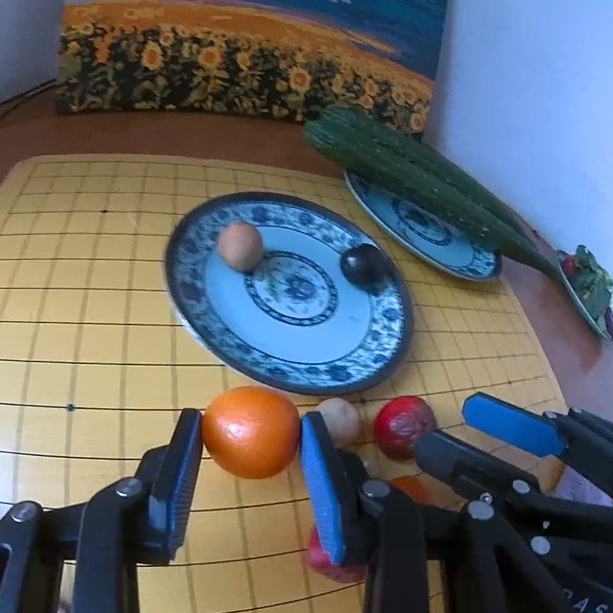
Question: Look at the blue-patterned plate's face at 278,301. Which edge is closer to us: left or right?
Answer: Left

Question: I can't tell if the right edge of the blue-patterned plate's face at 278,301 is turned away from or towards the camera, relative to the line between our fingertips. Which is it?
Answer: Away

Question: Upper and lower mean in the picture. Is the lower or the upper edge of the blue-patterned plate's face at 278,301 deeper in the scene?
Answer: Upper

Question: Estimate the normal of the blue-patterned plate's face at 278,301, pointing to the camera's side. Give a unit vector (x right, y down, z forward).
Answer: x=0.37, y=-0.59, z=-0.72

